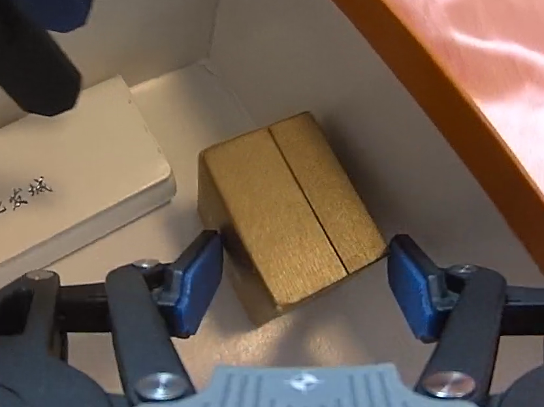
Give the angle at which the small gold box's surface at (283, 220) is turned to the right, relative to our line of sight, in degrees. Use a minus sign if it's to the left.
6
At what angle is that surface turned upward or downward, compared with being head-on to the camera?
18° up.
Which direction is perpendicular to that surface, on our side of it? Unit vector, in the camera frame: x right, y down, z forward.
(0.09, -0.34, -0.94)
